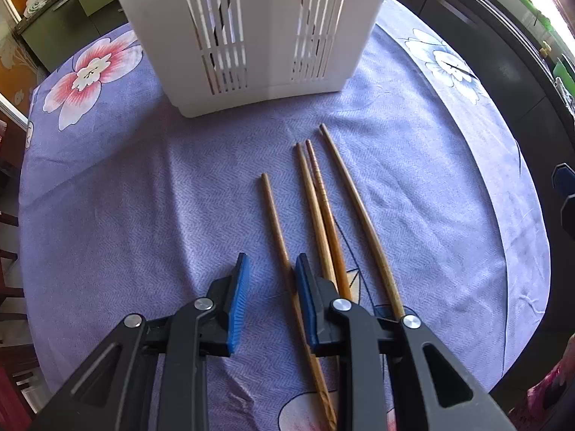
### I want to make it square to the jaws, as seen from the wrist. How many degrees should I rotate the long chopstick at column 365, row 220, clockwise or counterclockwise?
turn it clockwise by 23°

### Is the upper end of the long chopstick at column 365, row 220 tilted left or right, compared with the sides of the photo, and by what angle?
left by 22°

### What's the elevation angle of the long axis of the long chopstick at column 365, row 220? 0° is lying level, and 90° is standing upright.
1°

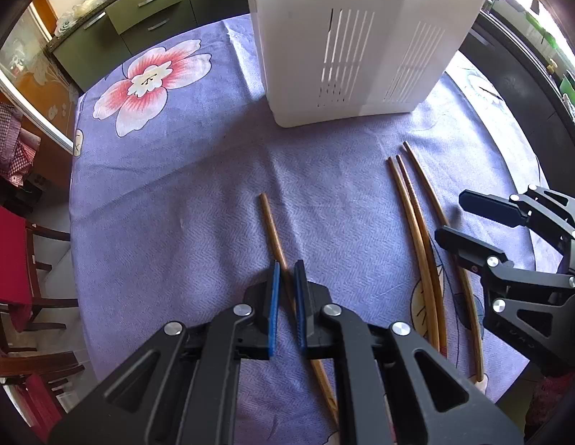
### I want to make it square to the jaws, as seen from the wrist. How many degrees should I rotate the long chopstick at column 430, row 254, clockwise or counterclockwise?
turn it clockwise by 15°

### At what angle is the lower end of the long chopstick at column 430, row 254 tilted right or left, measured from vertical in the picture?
right by 13°

